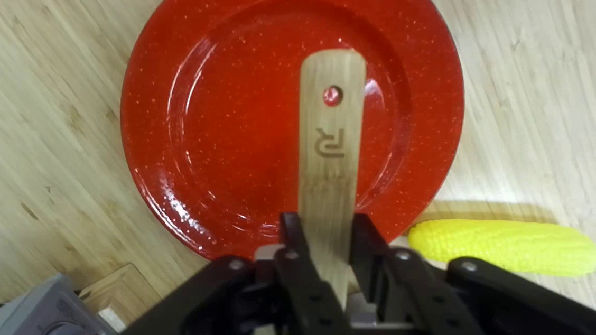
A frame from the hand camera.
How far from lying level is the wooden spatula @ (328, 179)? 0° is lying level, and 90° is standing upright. 5 degrees
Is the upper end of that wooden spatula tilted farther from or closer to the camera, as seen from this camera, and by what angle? 18 degrees closer
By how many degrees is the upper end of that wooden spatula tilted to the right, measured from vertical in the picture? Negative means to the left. 0
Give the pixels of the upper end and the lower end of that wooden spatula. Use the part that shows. (329, 49) and (327, 305)
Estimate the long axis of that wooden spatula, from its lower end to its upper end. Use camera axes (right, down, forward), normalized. [-0.02, -0.97, -0.25]
